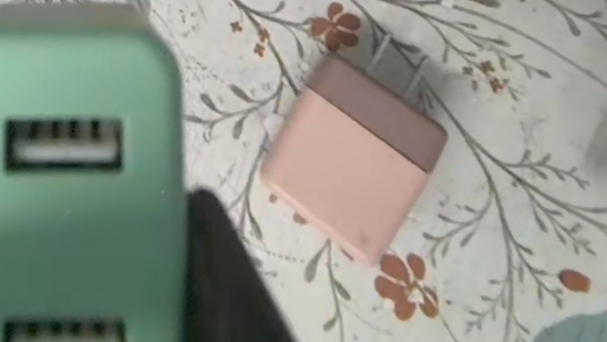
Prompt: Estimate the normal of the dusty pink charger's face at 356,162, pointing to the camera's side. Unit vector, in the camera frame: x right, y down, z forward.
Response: x=0.04, y=0.12, z=-0.99

